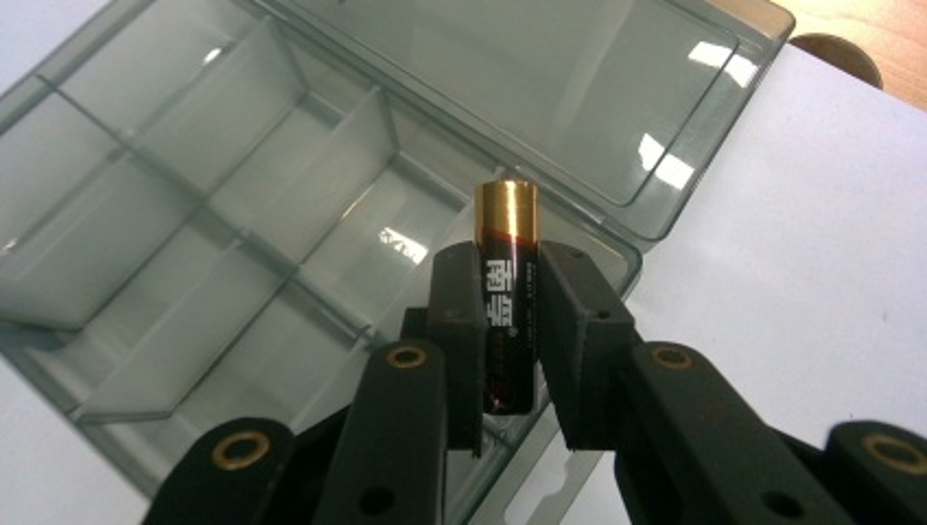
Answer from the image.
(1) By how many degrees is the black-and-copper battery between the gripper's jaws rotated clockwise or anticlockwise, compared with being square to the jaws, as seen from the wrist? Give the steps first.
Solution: Ends: upper (509,180); lower (512,415)
Axis, lower to upper (right, down, forward): [0.00, -0.99, 0.13]
Fingers: [-0.01, -0.31, 0.95]
Result: 0°
